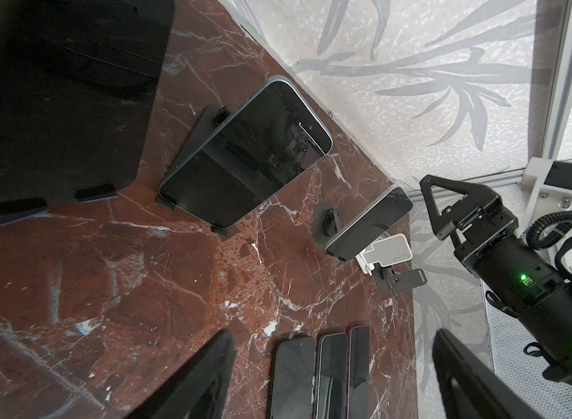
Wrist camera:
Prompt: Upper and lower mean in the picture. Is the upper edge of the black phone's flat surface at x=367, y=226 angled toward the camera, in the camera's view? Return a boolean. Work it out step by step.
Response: Normal (right, down, forward): x=0.20, y=0.66, z=-0.72
Result: True

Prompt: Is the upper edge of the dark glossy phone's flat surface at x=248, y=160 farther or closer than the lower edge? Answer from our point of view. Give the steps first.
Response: Normal (right, down, forward): x=0.05, y=0.71, z=-0.70
Result: Closer.

